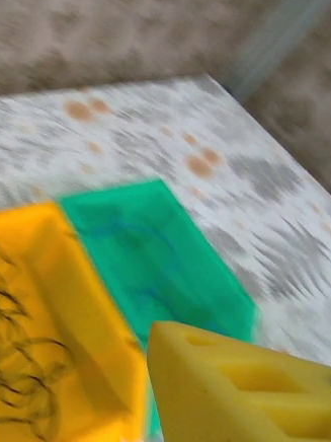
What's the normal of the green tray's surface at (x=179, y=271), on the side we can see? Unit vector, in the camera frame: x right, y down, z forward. (-0.61, 0.14, -0.78)
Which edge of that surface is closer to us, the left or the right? the right edge
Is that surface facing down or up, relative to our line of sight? down
